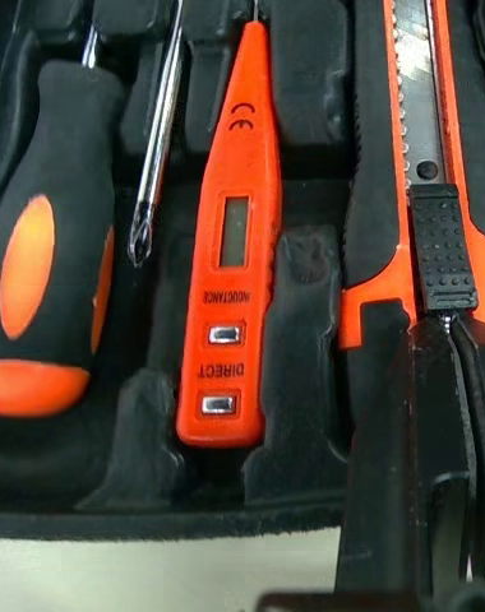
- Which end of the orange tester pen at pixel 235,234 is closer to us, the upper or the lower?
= The lower end.
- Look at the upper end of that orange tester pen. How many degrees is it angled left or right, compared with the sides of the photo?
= 6° right.
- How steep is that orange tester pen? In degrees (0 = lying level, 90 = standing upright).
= 2°.
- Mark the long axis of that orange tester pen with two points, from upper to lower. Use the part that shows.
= 261,4 and 214,446
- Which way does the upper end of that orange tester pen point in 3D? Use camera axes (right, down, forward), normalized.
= x=0.08, y=-0.94, z=0.32
